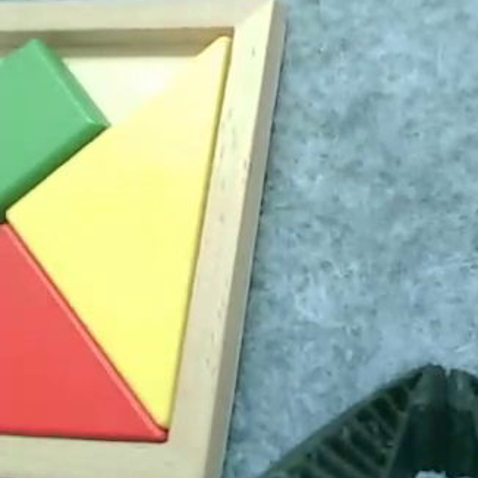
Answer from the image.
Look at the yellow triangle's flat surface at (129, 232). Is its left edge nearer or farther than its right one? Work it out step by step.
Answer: Normal (right, down, forward): x=-0.41, y=-0.28, z=-0.86
Result: farther
